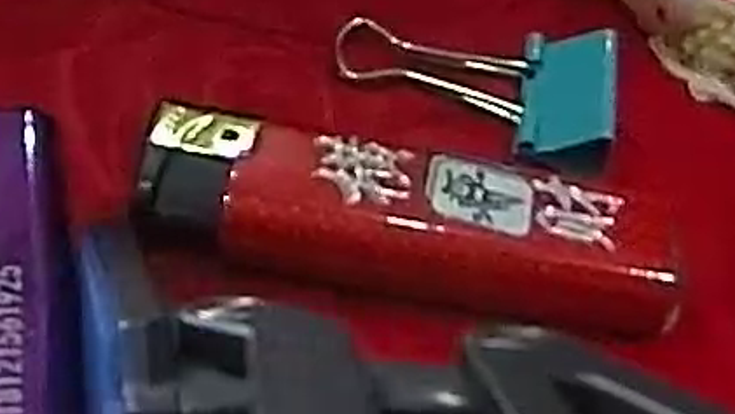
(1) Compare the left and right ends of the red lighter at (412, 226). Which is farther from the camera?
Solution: right
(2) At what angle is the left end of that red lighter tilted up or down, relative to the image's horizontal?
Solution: up by 12°
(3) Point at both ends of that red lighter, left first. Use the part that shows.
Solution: (137, 166) and (686, 280)
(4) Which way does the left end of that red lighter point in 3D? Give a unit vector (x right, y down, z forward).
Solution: x=-0.97, y=-0.21, z=-0.14
